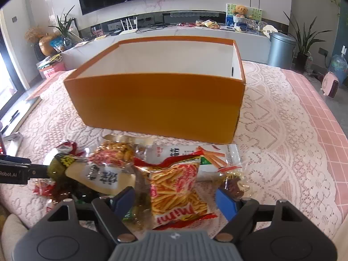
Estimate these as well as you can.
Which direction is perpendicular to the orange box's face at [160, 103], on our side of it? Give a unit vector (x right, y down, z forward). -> (-0.25, 0.70, -0.67)
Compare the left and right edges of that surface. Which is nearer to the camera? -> right
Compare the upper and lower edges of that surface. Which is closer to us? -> upper
